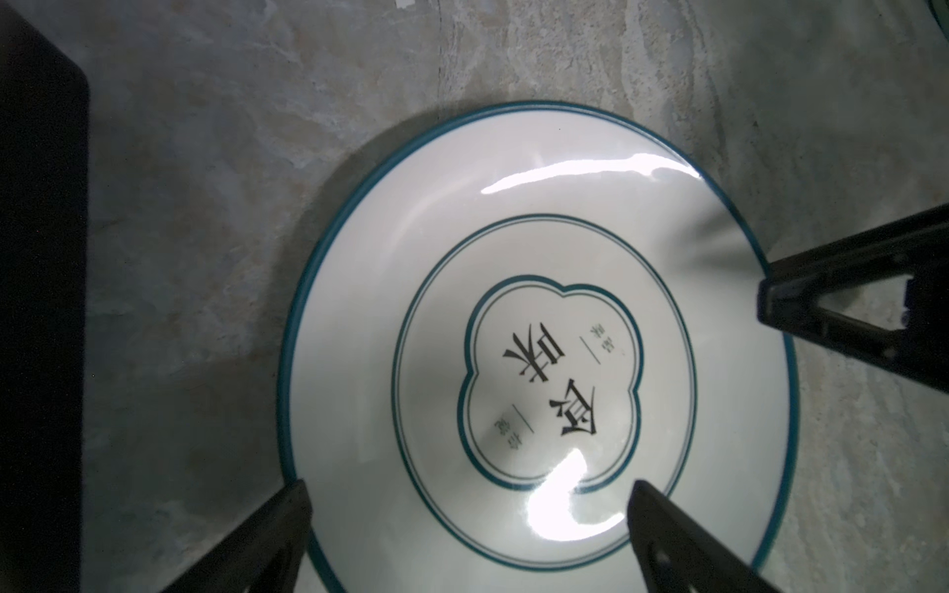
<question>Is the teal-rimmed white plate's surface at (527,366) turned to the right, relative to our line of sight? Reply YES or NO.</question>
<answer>YES</answer>
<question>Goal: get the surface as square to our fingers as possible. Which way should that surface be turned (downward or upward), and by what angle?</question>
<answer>Turn it downward by 31°</answer>
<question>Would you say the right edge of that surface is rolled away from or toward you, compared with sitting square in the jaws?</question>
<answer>Away from me</answer>
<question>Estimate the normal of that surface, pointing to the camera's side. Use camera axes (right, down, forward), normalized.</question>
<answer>[0.22, -0.09, -0.97]</answer>
